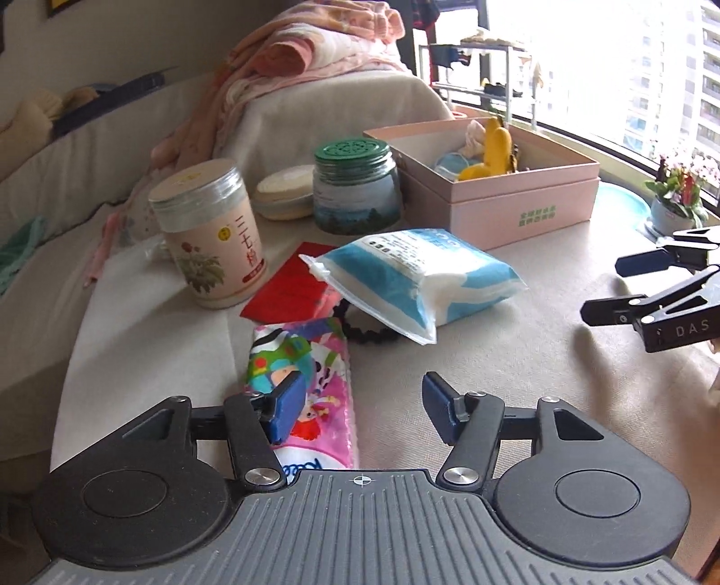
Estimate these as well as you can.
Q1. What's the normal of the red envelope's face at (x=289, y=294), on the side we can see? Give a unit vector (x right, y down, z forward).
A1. [-0.14, -0.75, -0.65]

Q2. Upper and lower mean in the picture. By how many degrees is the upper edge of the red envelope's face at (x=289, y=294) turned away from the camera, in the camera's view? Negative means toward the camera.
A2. 51

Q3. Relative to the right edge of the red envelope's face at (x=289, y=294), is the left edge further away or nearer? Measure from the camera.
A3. further away

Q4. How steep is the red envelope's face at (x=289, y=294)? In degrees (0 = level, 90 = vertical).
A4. 2°

